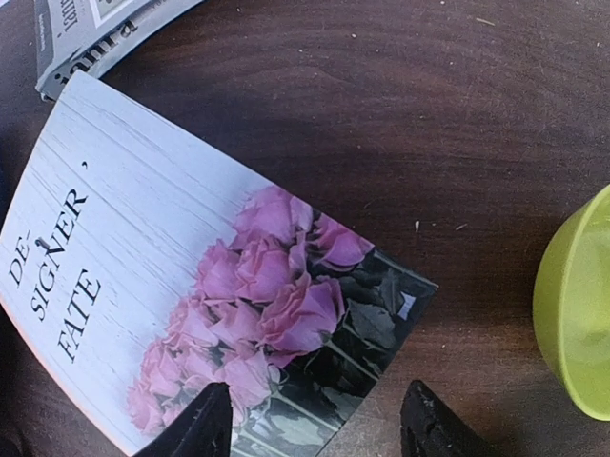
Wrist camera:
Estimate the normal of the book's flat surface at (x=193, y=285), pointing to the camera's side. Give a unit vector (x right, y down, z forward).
[-0.14, -0.08, -0.99]
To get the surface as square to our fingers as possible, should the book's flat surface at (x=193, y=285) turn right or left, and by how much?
turn it 7 degrees right
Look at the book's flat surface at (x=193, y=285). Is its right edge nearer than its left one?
yes
